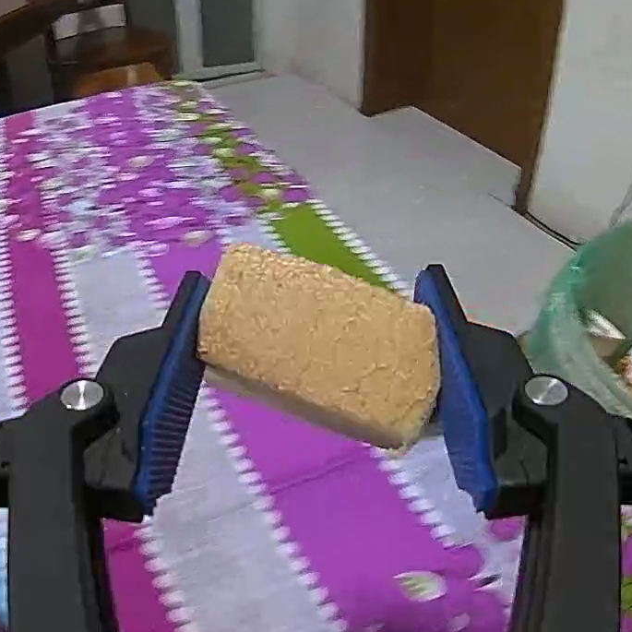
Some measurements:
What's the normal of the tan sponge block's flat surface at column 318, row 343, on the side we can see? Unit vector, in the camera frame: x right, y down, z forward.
[-0.01, -0.32, -0.95]
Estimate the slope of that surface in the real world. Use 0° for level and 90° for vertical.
27°
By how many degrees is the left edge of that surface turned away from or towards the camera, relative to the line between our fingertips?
1° away from the camera
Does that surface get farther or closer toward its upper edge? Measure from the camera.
farther
